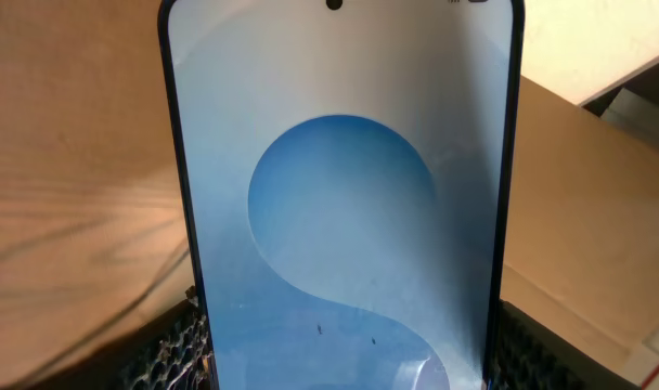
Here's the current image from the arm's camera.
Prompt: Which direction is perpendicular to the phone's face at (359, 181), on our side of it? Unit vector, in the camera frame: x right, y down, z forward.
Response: (-0.06, 0.25, -0.97)

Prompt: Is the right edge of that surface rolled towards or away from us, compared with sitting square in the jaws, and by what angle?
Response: 0 degrees

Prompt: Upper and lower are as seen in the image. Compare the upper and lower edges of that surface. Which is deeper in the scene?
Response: lower

